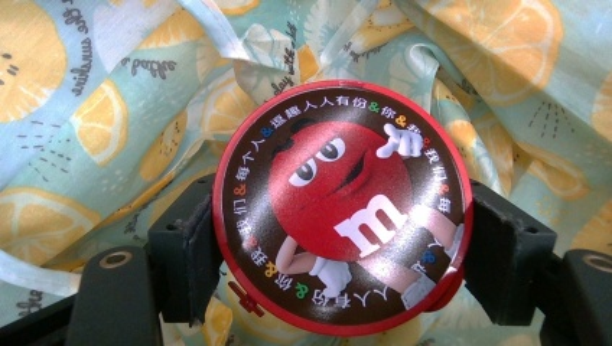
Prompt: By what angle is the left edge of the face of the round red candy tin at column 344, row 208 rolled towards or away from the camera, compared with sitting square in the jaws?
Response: 1 degree away.

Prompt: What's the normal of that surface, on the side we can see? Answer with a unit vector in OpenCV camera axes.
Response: [-0.01, -0.21, -0.98]

